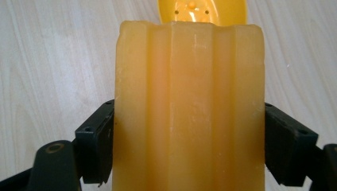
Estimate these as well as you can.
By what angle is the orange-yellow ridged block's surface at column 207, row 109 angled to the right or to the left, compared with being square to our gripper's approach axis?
5 degrees right
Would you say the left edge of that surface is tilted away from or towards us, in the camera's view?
Towards
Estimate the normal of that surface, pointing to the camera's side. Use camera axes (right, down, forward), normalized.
(0.09, -0.03, -1.00)
